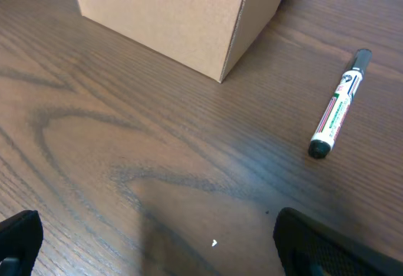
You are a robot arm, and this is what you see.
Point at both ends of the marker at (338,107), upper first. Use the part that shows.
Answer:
(366,49) and (314,158)
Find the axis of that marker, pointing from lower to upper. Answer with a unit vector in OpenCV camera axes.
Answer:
x=0.52, y=-0.69, z=0.51
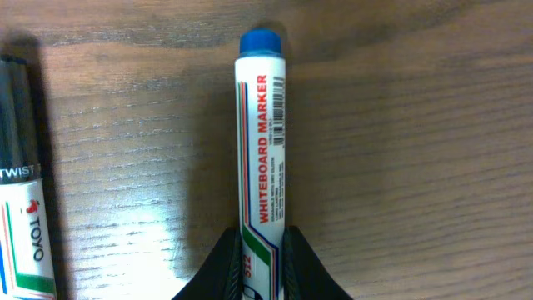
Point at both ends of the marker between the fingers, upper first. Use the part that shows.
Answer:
(259,29) and (261,299)
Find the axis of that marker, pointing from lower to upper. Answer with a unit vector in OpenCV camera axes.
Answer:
x=-0.01, y=-0.99, z=-0.11
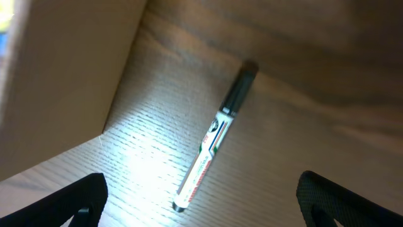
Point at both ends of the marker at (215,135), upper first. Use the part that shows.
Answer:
(253,62) and (176,211)
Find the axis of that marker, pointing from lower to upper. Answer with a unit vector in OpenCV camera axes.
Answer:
x=0.44, y=-0.89, z=-0.14
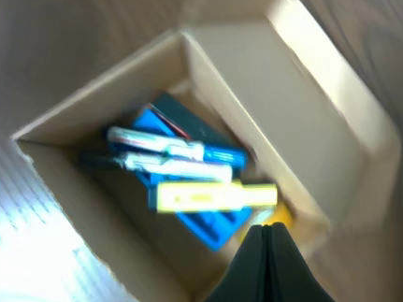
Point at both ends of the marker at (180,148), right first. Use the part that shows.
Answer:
(246,161) and (107,133)
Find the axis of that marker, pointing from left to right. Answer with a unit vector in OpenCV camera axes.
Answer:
x=0.96, y=0.20, z=-0.20
